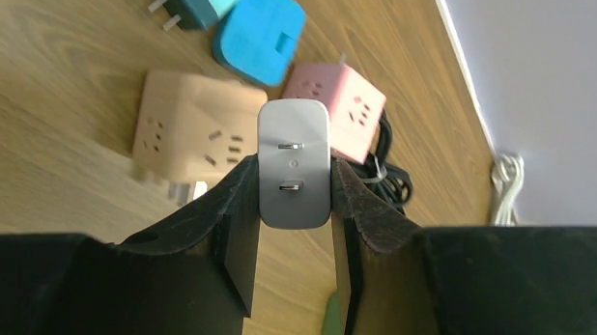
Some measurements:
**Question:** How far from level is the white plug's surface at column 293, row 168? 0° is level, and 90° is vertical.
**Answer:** 45 degrees

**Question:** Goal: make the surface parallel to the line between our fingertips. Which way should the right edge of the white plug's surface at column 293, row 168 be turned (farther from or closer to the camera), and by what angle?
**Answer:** turn it closer to the camera by 2 degrees

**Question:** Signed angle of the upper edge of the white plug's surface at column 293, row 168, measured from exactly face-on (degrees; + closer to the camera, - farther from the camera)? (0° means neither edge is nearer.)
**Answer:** 5

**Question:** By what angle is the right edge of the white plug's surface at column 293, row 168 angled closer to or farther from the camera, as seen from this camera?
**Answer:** closer to the camera by 1 degree

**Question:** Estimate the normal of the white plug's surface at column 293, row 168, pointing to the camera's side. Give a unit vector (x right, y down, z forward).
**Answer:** x=0.00, y=0.09, z=-1.00

